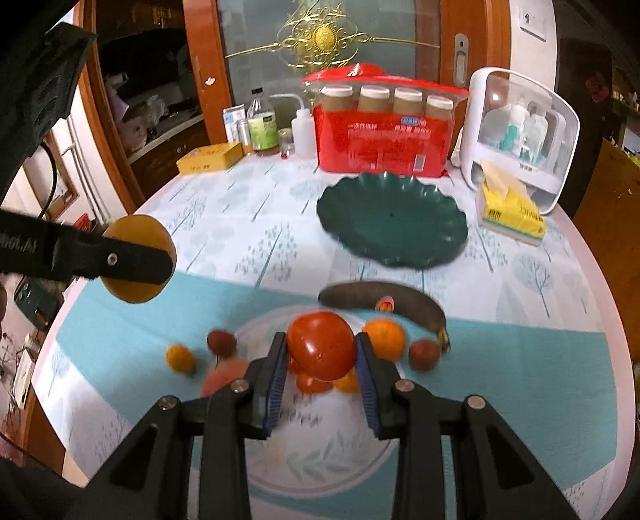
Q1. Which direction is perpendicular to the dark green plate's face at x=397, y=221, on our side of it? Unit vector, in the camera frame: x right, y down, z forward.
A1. (-0.06, -0.69, -0.72)

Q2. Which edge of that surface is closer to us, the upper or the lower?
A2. Lower.

